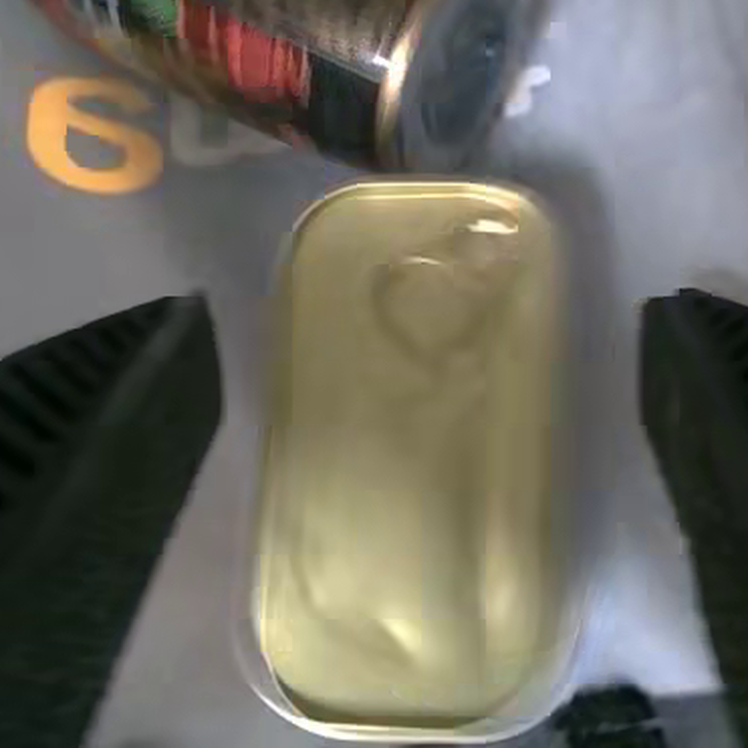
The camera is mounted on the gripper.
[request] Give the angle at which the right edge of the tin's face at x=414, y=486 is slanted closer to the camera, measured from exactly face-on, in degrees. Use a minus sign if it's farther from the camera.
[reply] 10
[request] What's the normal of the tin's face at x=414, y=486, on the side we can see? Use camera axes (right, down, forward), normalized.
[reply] (-0.22, -0.20, -0.96)
